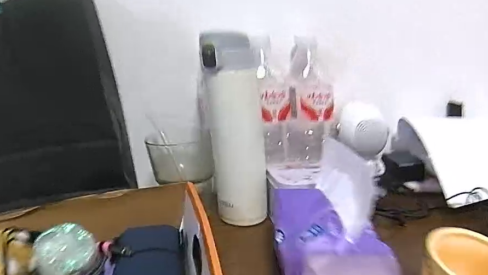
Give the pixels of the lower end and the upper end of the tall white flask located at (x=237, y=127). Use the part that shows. (x=242, y=225) and (x=225, y=30)
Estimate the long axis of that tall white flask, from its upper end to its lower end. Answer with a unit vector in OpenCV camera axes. x=0.04, y=0.96, z=0.27
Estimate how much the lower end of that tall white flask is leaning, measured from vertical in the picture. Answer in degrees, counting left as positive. -5
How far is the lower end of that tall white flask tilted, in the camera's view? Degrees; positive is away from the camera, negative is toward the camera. 15
